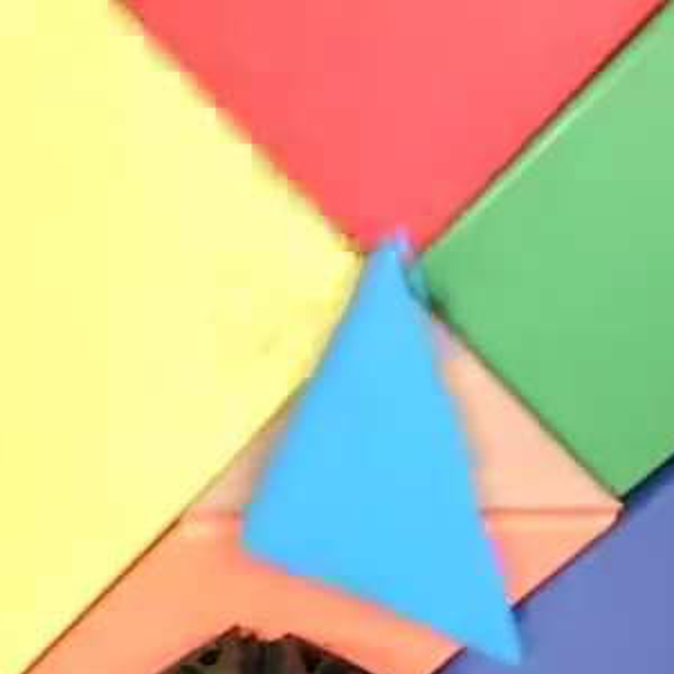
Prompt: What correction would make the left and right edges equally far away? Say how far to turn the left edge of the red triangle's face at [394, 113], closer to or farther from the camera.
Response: Turn it 4 deg farther from the camera

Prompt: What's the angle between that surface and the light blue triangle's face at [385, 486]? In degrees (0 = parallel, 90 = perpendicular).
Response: 2 deg

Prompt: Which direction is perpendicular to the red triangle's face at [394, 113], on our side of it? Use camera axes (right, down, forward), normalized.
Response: (0.02, 0.29, -0.96)

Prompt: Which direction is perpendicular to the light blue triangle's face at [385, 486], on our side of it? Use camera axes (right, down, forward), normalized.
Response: (-0.01, 0.32, -0.95)

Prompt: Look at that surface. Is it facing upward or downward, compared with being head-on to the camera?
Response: Downward

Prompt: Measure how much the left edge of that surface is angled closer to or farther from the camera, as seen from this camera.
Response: 2 deg closer to the camera

